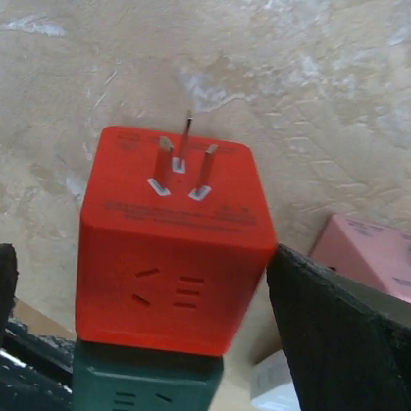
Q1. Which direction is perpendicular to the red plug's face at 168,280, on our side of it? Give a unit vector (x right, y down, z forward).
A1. x=0.05, y=0.63, z=-0.78

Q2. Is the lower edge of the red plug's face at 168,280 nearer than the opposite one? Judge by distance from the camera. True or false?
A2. false

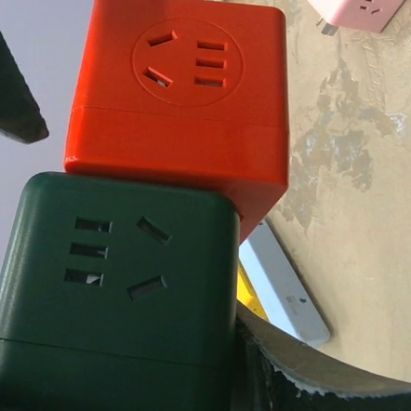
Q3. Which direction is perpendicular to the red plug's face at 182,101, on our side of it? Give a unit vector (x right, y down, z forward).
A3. x=0.20, y=-0.36, z=-0.91

